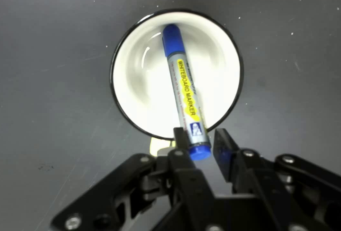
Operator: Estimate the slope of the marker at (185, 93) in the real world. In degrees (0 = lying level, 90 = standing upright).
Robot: 46 degrees
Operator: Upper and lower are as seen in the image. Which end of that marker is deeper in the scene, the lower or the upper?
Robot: Upper
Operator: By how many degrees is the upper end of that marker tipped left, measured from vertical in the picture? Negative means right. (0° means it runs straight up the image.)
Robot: 15
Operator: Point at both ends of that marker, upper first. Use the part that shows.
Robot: (167, 25) and (202, 159)
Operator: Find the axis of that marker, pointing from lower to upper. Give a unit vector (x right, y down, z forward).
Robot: x=-0.19, y=-0.87, z=0.45
